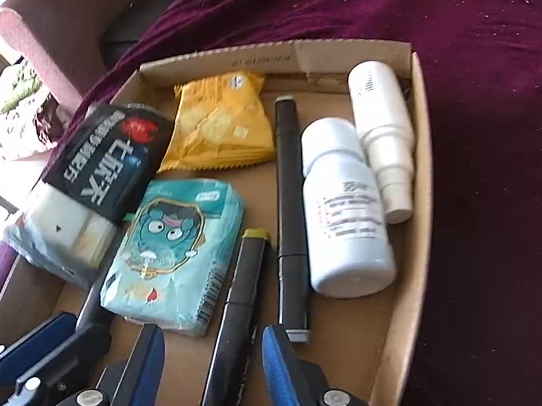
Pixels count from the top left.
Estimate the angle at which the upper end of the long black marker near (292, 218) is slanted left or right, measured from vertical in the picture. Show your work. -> Ends: upper (284, 95); lower (292, 342)
Result: 2° left
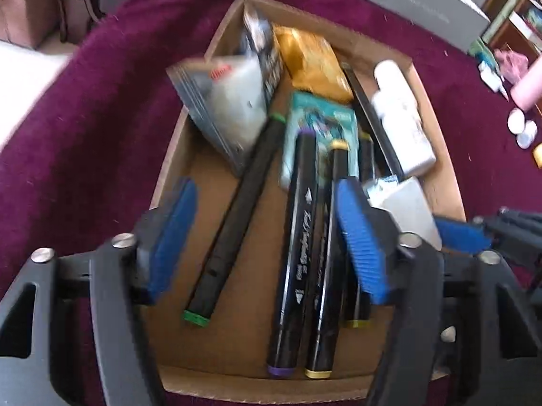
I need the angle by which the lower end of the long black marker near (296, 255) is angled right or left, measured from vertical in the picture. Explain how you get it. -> Ends: lower (279, 376); upper (308, 129)
Result: 7° left
